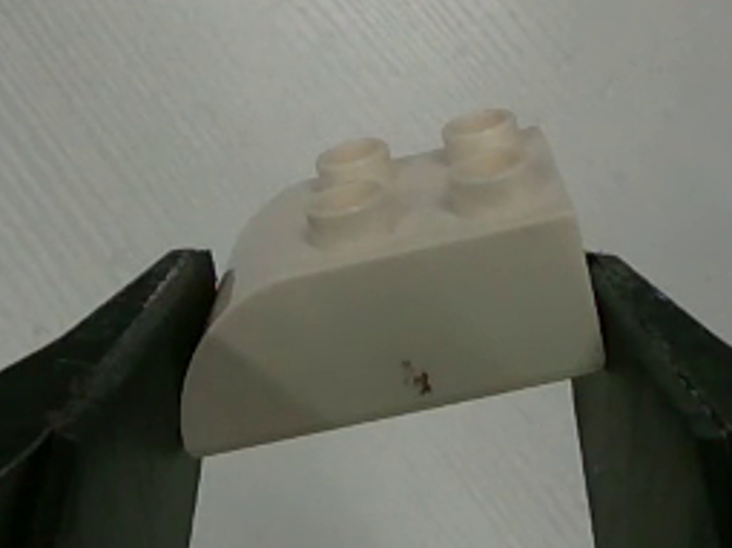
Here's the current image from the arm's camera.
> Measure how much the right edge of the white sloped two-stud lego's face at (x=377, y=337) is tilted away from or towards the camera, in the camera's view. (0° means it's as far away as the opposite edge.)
4° towards
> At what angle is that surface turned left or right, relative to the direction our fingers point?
3° left
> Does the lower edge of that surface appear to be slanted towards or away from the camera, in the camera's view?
Away
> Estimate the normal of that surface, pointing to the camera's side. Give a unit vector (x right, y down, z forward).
(-0.07, 0.35, -0.93)
